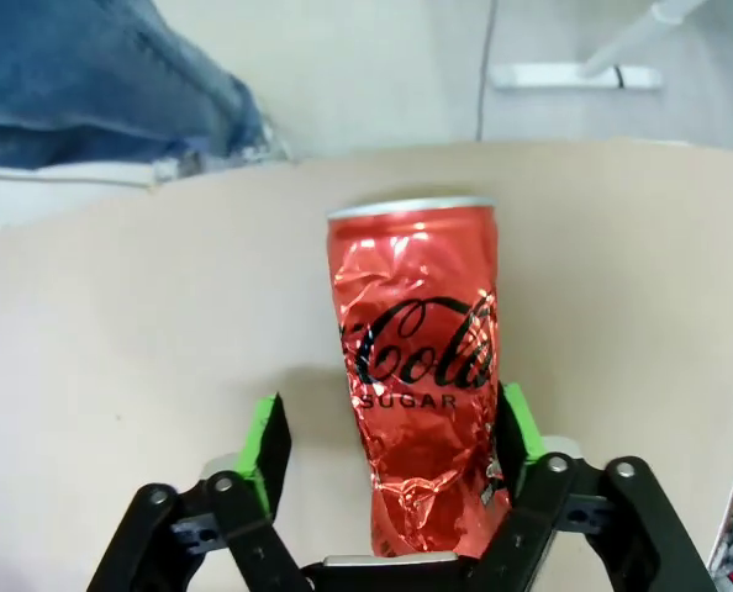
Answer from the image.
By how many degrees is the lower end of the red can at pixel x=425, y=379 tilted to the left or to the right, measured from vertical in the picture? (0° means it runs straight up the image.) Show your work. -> Ends: lower x=438, y=558; upper x=406, y=200
Result: 5° right.
